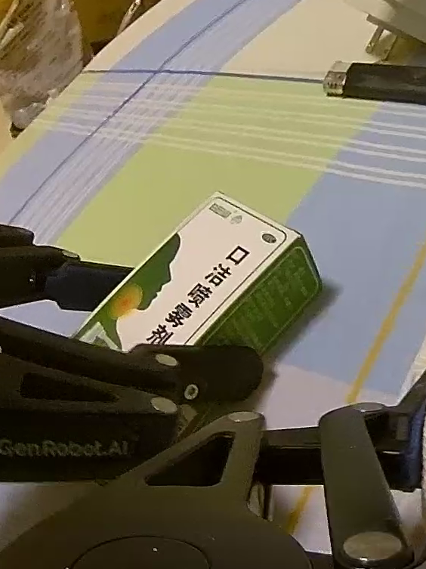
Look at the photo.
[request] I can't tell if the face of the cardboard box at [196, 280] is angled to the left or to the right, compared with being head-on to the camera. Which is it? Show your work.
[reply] Normal (right, down, forward): x=-0.39, y=-0.64, z=-0.67
Result: Left
